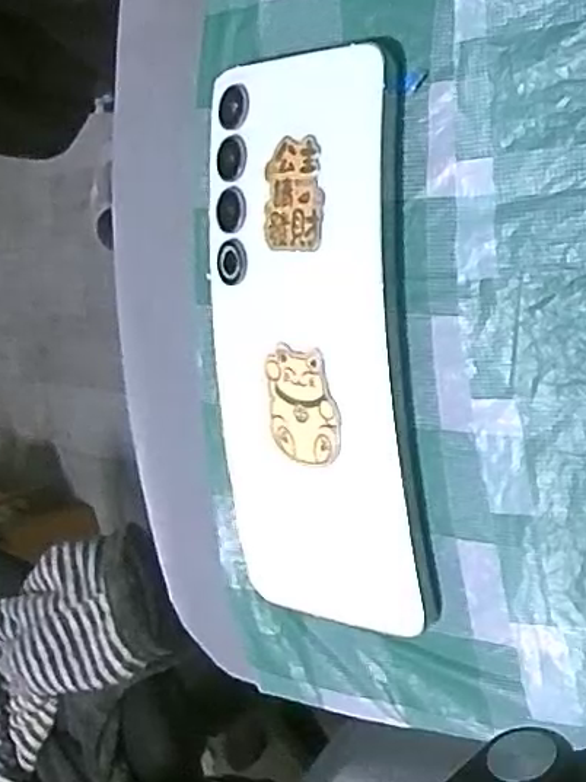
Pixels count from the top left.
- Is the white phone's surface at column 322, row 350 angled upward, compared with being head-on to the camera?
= no
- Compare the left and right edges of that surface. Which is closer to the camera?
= the right edge
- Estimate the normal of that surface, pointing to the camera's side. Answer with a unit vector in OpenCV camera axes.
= [-0.68, 0.17, -0.71]
